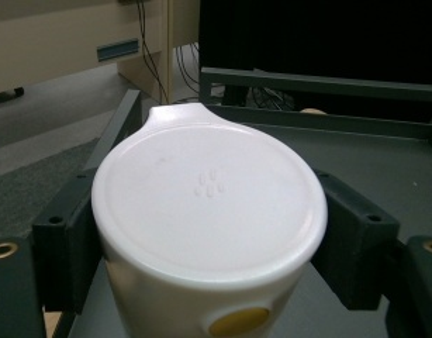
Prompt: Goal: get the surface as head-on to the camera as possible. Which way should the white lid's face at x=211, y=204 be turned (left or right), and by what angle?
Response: Turn it 8 degrees left

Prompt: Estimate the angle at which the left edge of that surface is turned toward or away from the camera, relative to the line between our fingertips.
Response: 0 degrees

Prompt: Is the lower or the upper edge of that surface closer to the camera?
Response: The lower edge

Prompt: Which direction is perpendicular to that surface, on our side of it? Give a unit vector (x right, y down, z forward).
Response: (0.11, -0.72, -0.68)

